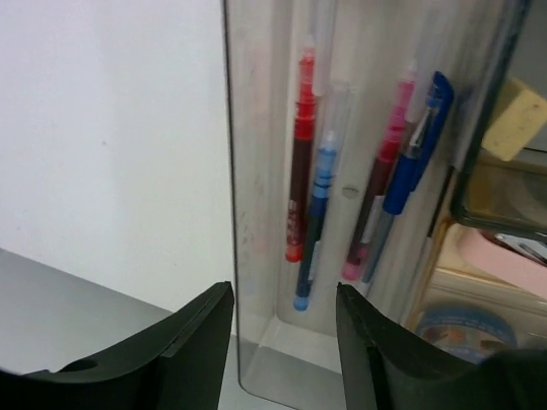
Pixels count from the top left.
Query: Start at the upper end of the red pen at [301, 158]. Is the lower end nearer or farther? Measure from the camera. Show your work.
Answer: Ends: lower [293, 262]; upper [310, 42]
Axis, upper to lower (right, down, forward): (-0.04, 0.86, 0.50)
Result: Farther
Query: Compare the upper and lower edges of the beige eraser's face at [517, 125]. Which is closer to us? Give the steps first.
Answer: Normal (right, down, forward): (-0.31, 0.40, -0.86)
Result: Upper
